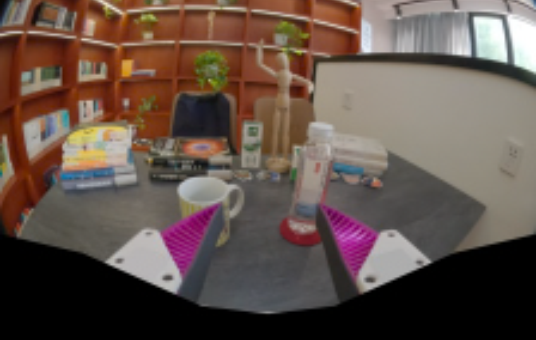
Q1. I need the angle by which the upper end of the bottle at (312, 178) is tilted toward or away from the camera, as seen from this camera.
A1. toward by 25 deg

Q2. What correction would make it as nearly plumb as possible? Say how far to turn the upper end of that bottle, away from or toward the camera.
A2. turn it toward the camera by 3 deg

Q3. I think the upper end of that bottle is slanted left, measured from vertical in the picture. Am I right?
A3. no

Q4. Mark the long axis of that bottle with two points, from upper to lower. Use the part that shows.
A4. (323, 123) and (298, 233)

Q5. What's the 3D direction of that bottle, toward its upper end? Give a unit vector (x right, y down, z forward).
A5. (0.13, -0.91, -0.39)

